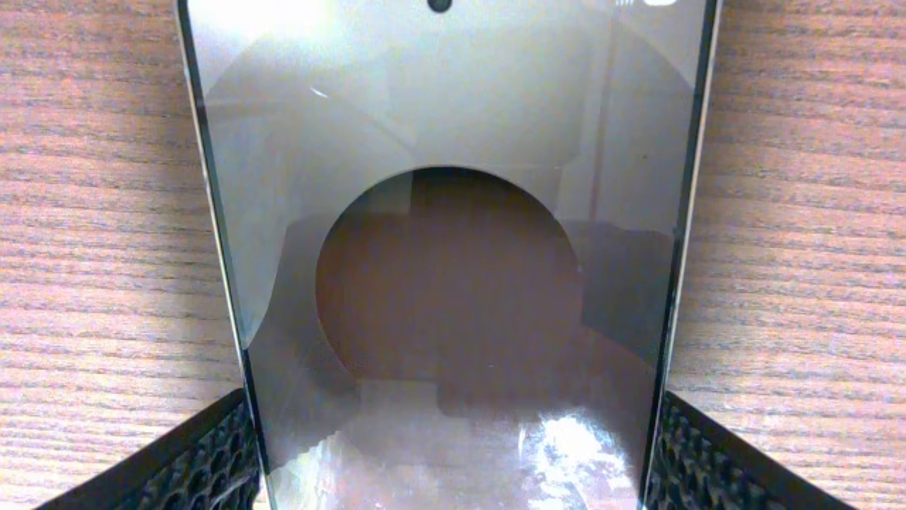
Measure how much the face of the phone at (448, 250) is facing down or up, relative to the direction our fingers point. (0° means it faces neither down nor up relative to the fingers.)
Up by 7°
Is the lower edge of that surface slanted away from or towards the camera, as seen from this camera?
Away from the camera
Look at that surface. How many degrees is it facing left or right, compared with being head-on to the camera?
Left by 2°
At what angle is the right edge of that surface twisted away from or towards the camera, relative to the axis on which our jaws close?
Towards the camera by 1°
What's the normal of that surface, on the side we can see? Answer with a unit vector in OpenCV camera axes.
x=-0.03, y=0.32, z=-0.95
